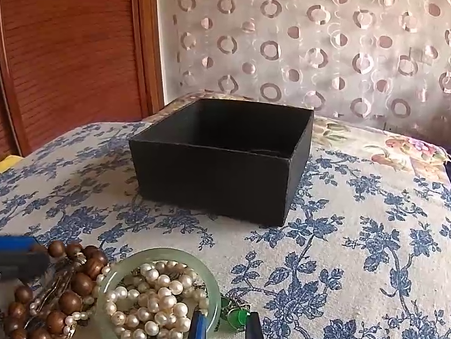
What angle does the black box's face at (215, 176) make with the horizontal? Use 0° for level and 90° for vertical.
90°.
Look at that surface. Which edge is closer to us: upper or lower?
Upper.
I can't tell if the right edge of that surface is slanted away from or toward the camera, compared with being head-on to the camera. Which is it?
Toward.
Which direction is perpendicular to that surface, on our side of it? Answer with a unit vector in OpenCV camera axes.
[-0.37, 0.45, -0.81]
